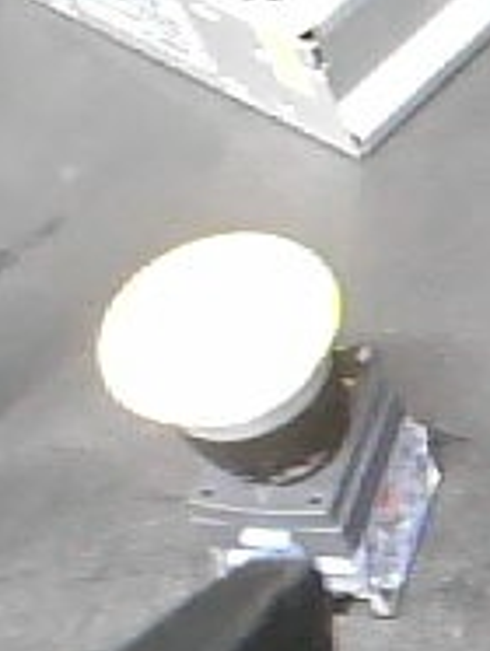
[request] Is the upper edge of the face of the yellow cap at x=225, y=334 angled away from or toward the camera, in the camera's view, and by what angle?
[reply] Away from the camera by 32 degrees
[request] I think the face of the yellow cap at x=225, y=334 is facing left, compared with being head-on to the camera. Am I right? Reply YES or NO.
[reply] YES
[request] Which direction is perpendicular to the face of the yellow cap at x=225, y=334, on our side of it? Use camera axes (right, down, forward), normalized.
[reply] (-0.25, -0.51, -0.82)
